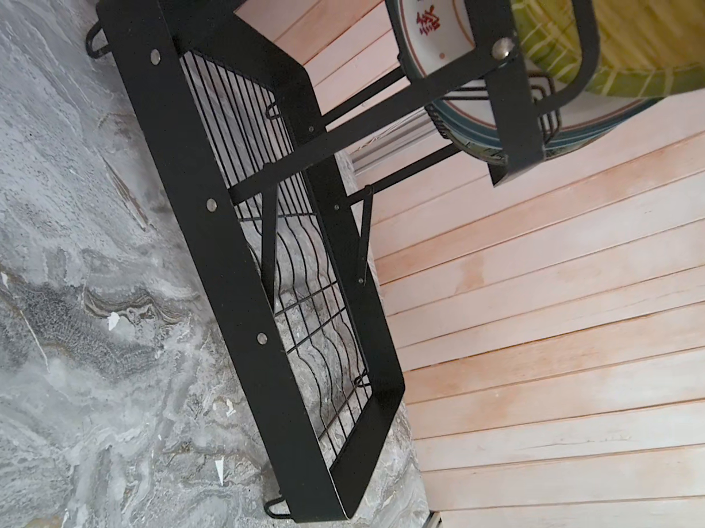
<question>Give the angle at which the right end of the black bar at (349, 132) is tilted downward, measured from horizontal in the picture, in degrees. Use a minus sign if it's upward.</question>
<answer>-29</answer>
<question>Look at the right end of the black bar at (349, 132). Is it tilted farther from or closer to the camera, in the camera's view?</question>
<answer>Closer</answer>
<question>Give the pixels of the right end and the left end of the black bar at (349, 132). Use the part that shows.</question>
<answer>(498, 50) and (230, 198)</answer>
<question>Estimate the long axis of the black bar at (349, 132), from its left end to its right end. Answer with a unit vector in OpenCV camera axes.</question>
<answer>x=0.90, y=-0.29, z=-0.31</answer>
